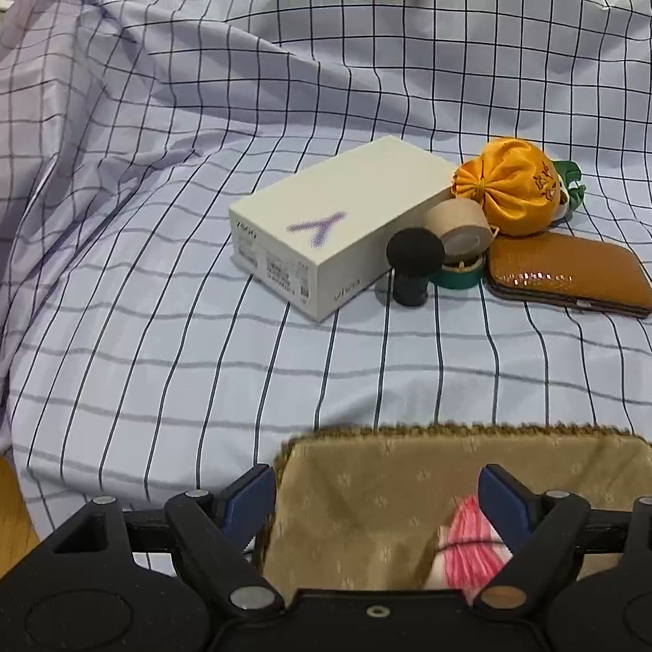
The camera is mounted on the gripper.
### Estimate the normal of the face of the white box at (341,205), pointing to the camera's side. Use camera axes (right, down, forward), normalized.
x=0.00, y=-0.65, z=-0.76

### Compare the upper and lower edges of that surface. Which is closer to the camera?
the lower edge

